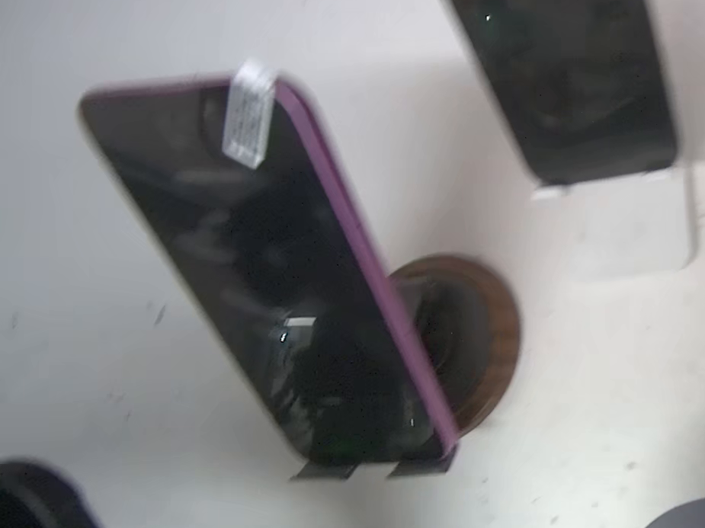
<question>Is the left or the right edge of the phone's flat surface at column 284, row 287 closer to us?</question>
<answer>Right</answer>
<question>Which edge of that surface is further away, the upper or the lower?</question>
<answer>Lower</answer>
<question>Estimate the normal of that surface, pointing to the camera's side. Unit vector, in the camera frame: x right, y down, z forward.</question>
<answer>x=-0.55, y=0.45, z=-0.70</answer>
